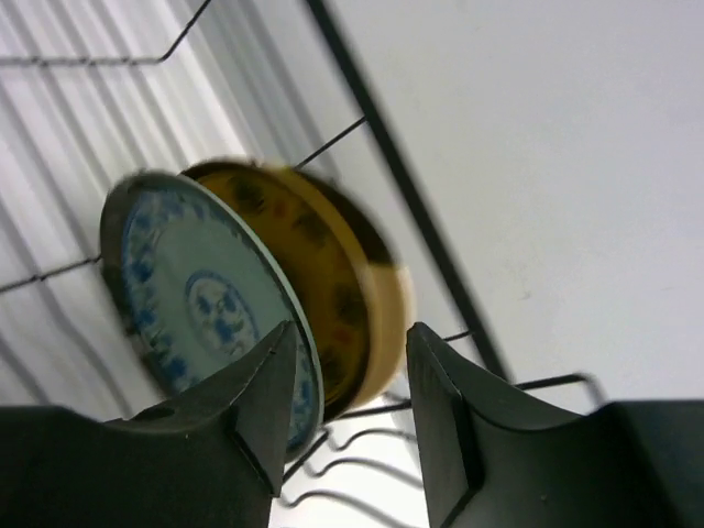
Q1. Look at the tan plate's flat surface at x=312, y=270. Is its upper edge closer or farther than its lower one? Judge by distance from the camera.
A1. closer

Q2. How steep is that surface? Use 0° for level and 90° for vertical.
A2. 75°

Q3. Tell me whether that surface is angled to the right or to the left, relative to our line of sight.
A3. left

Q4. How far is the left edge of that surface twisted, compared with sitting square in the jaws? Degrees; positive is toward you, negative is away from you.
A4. -22

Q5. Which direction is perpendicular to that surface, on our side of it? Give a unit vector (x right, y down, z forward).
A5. [-0.38, 0.22, -0.90]

